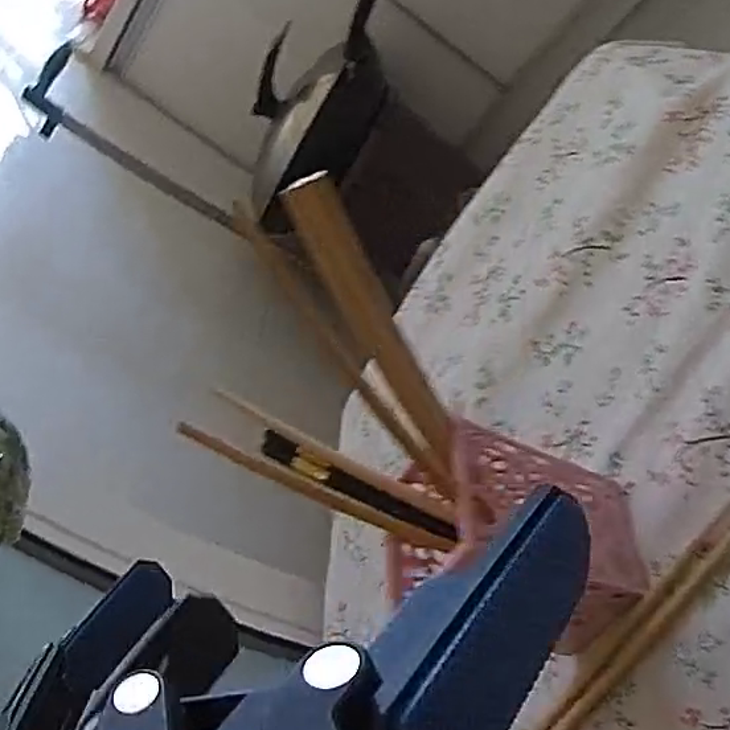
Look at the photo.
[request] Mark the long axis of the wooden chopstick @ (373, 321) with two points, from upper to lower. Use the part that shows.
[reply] (304, 178) and (453, 459)
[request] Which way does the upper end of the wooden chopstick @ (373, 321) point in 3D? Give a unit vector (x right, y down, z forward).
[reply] [-0.48, -0.76, -0.44]
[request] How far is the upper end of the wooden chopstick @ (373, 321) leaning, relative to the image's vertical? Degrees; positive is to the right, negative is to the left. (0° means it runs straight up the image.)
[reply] -28
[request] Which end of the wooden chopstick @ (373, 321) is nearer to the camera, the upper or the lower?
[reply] the upper end
